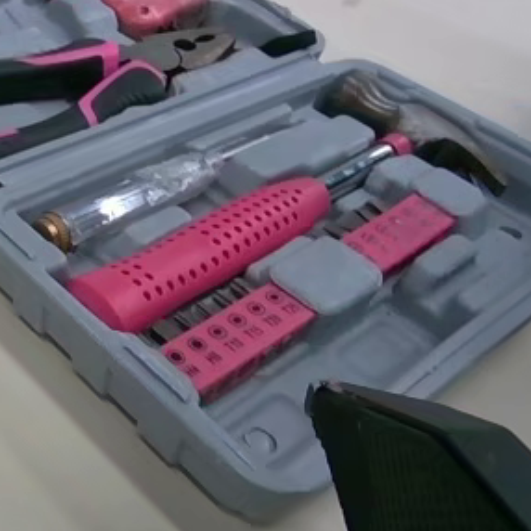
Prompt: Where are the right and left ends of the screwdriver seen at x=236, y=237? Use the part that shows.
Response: x=408, y=141 and x=85, y=320

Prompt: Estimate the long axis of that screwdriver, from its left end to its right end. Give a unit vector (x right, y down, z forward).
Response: [0.57, -0.35, 0.74]

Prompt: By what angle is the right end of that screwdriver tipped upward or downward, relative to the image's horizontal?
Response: Up by 29 deg

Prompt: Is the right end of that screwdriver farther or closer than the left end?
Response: Farther

